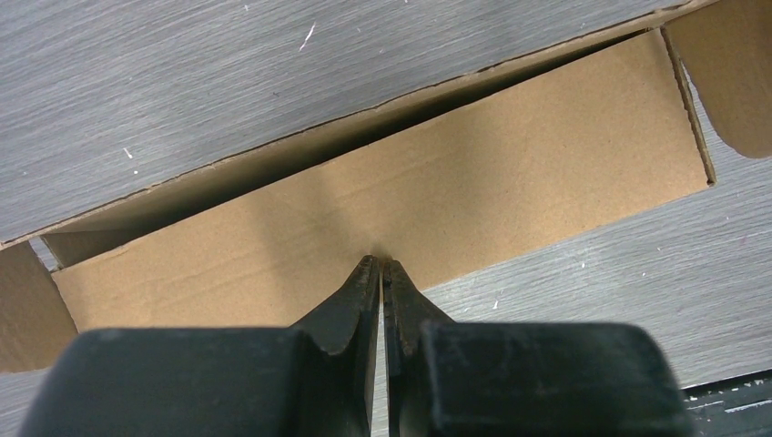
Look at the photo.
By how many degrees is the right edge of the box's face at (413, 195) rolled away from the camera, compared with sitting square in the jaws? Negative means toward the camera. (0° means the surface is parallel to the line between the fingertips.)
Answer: -4
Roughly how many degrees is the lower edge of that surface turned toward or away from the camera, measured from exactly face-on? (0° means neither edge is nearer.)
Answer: Away from the camera by 4°
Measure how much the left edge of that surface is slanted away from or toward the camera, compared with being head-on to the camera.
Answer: 0°
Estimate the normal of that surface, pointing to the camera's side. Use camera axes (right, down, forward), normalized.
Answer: x=-0.06, y=0.13, z=-0.99
